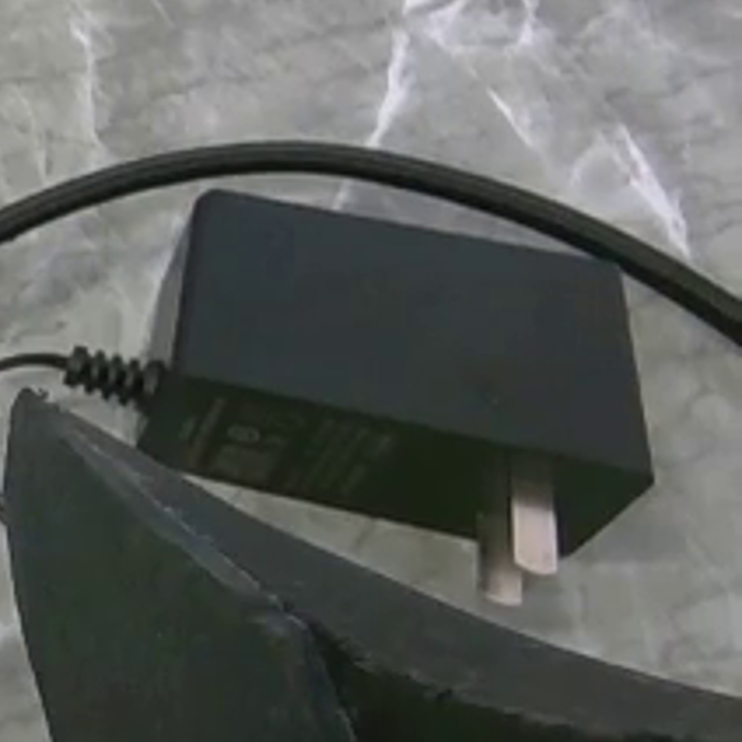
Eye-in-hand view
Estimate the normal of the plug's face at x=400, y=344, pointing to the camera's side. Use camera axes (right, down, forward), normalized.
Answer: (0.32, -0.53, -0.79)
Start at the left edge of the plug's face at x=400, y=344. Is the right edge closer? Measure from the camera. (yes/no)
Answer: no
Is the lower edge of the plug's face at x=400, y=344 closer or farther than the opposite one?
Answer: closer
